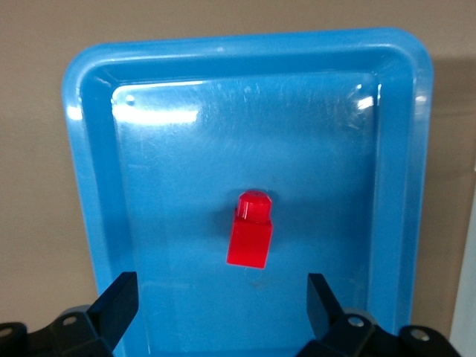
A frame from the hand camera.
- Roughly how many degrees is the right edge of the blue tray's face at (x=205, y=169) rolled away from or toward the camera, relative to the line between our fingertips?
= 0 degrees.
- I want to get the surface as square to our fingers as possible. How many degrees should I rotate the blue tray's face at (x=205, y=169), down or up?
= Turn it up by 9 degrees.
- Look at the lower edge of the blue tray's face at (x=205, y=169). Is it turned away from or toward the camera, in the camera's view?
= Away from the camera.
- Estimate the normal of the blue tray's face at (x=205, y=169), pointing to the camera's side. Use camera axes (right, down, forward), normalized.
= [-0.01, 0.22, -0.97]
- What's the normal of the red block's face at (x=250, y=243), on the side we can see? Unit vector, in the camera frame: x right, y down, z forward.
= [0.00, 0.14, -0.99]
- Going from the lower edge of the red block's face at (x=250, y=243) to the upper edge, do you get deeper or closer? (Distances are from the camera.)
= Closer.
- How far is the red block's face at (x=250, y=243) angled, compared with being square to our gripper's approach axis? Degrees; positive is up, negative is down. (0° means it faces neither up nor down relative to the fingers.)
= -4
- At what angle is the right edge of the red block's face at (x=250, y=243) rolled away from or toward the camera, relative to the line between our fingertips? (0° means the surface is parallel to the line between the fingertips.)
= 0 degrees.
